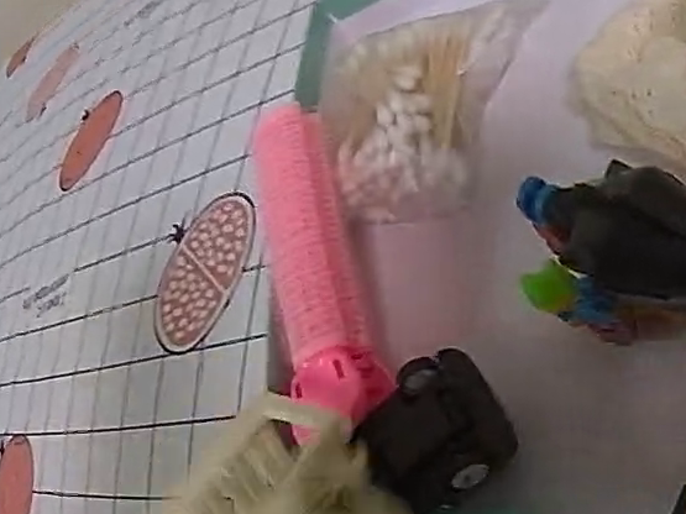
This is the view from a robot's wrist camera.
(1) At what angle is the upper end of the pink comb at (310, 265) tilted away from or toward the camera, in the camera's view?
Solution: Away from the camera by 25 deg.
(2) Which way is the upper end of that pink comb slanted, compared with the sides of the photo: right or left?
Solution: Left.
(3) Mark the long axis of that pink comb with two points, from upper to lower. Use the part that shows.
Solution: (284, 104) and (351, 424)
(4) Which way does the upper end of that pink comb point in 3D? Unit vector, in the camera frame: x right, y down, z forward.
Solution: (-0.22, -0.88, 0.41)
